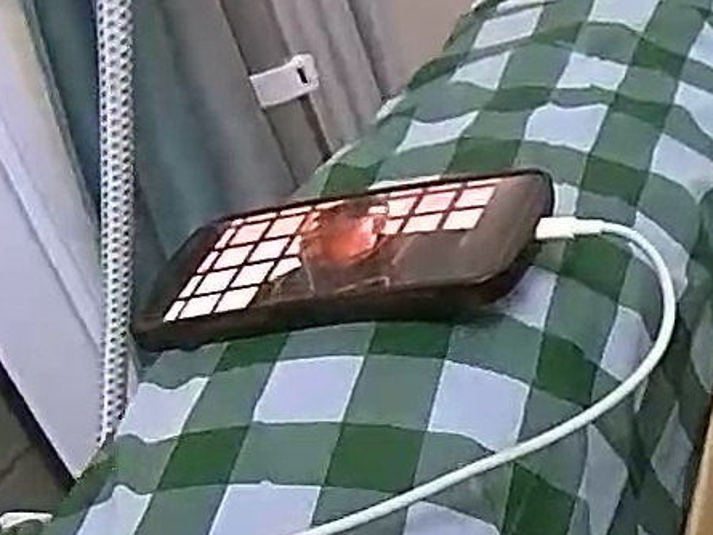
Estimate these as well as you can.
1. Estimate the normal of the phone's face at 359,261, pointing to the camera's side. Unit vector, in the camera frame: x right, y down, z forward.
(-0.31, -0.82, -0.47)
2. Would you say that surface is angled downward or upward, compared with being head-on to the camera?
up
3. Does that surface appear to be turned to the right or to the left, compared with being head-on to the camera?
left
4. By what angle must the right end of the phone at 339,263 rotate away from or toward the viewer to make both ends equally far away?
turn it 23° away from the viewer
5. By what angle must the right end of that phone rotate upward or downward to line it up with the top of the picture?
turn it 12° down
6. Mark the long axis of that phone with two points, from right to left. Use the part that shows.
554,225 and 129,313
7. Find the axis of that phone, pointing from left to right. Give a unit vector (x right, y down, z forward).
(0.92, -0.14, -0.36)
